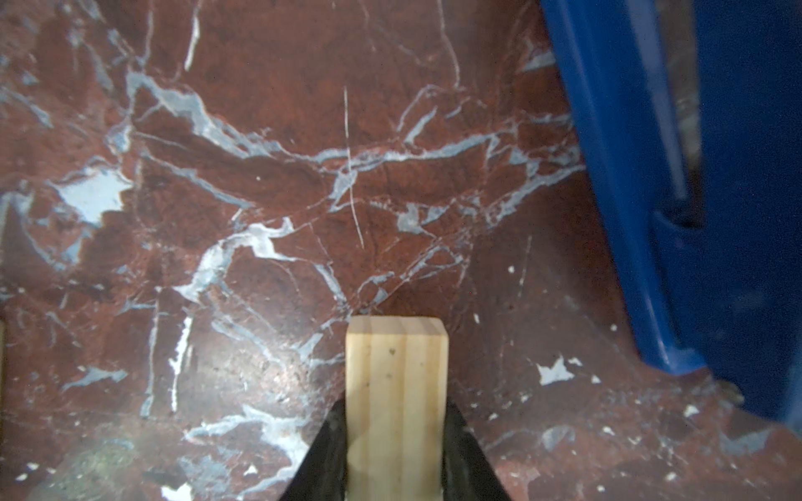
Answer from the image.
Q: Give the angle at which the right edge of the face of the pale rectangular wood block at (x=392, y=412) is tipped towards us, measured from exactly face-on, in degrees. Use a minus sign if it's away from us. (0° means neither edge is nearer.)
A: -1
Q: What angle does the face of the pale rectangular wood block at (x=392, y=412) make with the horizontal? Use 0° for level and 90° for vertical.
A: 4°
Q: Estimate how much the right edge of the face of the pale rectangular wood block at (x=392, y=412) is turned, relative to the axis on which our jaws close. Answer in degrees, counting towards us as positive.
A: 0
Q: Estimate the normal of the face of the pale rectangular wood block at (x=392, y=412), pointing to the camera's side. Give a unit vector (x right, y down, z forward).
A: x=0.04, y=0.07, z=-1.00
